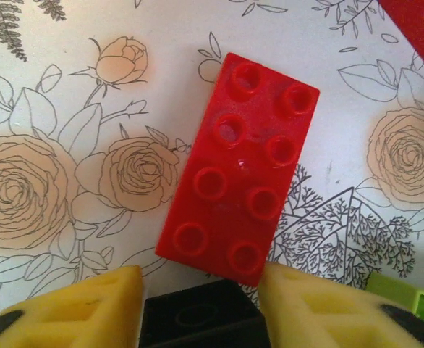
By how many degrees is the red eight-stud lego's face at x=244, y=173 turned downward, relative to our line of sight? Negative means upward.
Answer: -3
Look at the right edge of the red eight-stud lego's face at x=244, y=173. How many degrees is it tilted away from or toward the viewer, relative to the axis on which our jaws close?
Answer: 8 deg away
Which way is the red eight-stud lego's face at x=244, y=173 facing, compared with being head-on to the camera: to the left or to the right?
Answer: right
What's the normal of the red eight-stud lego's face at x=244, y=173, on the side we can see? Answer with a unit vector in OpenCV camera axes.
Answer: (0.19, -0.06, -0.98)
